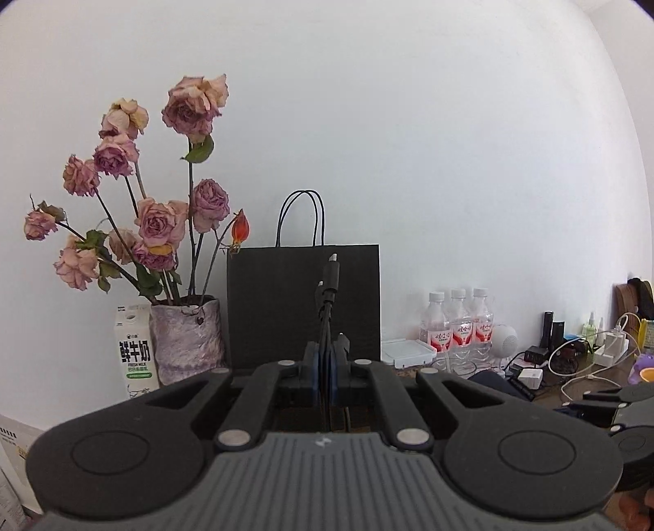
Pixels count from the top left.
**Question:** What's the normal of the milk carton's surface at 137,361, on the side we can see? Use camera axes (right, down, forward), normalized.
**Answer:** x=0.43, y=0.00, z=-0.90

